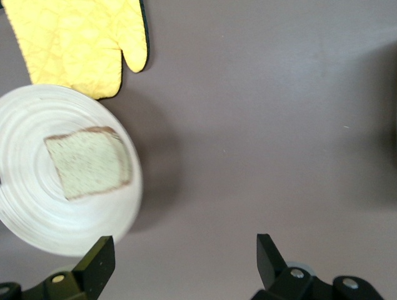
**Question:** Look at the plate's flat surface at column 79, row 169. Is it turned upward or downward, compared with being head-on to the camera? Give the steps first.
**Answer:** Normal (right, down, forward): [-0.15, 0.24, -0.96]
Result: down

